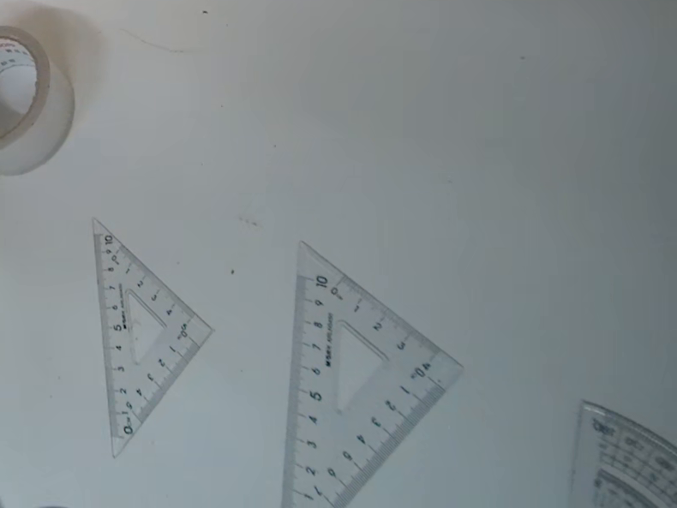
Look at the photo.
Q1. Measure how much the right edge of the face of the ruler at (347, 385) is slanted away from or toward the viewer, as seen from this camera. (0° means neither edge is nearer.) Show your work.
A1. Normal (right, down, forward): x=-0.06, y=-0.22, z=-0.97
Result: toward the viewer by 4°

